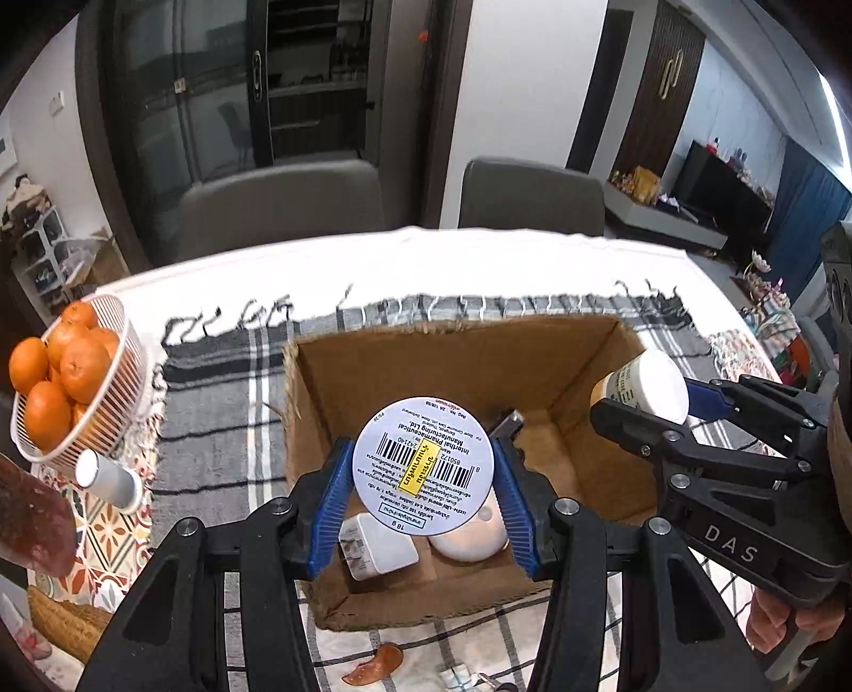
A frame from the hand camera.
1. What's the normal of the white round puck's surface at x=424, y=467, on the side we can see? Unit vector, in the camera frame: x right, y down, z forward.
(-0.02, -0.39, -0.92)
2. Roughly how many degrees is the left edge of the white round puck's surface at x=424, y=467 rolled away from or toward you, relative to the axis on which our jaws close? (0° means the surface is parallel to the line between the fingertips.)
2° away from me
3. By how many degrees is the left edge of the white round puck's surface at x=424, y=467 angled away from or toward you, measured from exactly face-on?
1° away from me
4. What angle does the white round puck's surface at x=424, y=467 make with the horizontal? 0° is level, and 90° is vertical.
18°
